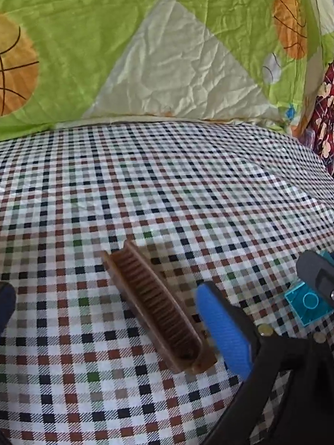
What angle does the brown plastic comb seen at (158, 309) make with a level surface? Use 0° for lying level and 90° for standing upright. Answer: 0°
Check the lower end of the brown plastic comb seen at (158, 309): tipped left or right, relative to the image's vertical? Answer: right
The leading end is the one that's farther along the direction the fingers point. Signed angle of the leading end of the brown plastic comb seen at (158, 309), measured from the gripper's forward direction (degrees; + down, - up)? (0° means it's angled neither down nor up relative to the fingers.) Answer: -31
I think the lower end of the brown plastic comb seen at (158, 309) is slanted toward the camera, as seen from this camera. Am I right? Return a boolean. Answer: true
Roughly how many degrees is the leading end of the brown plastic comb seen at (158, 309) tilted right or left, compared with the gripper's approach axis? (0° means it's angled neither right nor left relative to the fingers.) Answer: left by 30°
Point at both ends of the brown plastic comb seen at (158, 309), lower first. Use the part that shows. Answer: (200, 373) and (114, 243)
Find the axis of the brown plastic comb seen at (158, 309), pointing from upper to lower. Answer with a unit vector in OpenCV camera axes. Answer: x=0.59, y=0.66, z=-0.46
